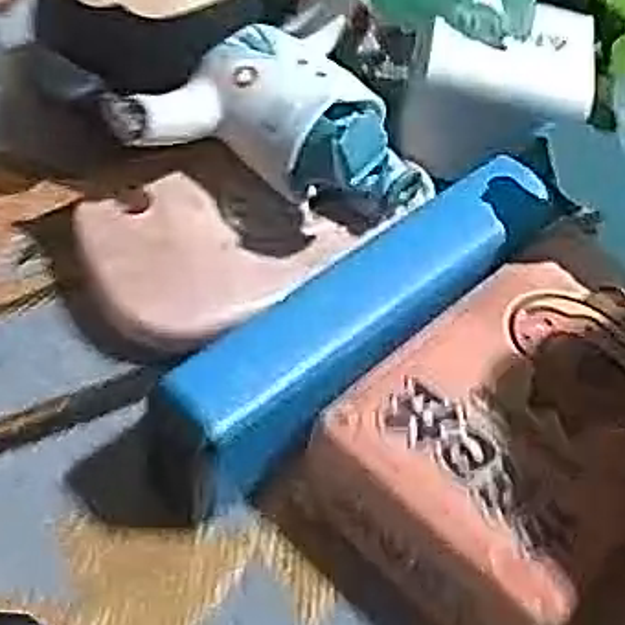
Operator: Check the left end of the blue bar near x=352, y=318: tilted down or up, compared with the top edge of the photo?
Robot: down
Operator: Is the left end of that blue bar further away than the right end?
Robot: no
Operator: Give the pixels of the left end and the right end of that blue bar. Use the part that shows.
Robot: x=161, y=476 and x=544, y=162
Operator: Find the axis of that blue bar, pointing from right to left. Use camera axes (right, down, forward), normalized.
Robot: [-0.69, 0.55, -0.47]
